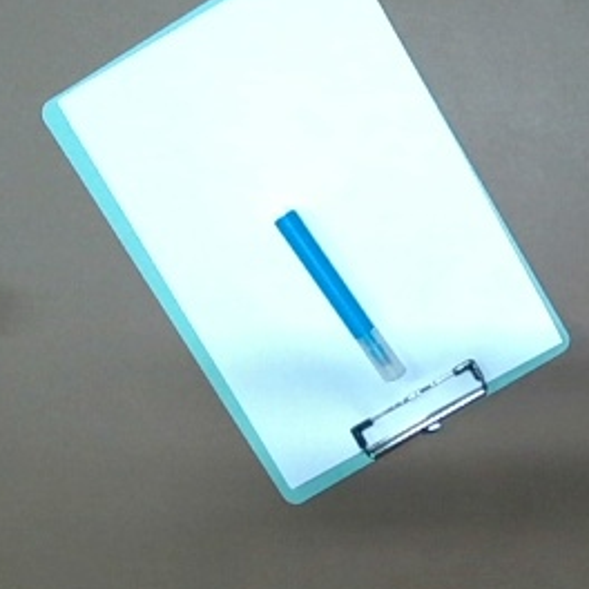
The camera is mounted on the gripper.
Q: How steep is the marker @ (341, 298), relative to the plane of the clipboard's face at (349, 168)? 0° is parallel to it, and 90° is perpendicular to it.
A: 5°.
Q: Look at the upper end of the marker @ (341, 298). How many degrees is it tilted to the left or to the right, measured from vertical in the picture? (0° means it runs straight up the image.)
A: Left by 35°.
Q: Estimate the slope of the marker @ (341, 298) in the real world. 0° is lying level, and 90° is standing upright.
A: 5°.
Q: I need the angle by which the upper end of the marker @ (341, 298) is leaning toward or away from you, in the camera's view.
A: Toward by 6°.
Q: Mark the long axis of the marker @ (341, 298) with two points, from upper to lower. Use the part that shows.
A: (283, 215) and (398, 379)
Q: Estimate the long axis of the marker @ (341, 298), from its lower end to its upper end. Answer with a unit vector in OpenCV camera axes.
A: x=-0.58, y=-0.81, z=-0.07
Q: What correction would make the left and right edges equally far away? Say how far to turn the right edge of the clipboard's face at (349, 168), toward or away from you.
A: Turn it away from me by 6°.
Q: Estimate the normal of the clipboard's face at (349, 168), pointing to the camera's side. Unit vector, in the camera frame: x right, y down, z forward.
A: x=-0.16, y=0.08, z=-0.98
